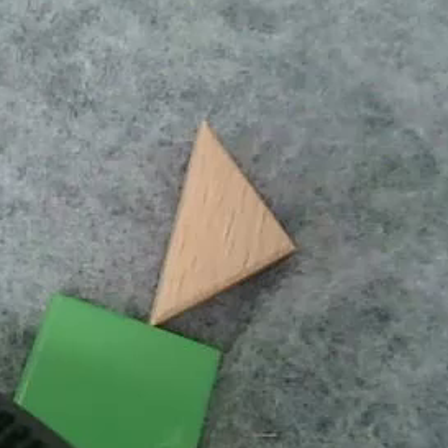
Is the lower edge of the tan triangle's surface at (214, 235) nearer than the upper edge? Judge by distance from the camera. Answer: yep
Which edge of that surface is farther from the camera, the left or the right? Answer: the right edge
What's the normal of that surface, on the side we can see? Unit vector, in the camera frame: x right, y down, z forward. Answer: x=0.30, y=-0.32, z=-0.90
